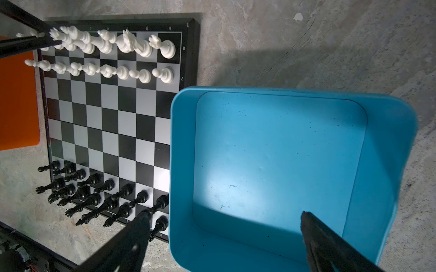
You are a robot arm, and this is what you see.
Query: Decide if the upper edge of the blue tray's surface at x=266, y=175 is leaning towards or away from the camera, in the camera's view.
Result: Towards.
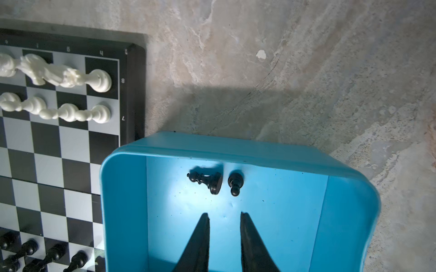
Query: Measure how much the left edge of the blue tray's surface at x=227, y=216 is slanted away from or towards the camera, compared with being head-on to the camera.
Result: 4° away.
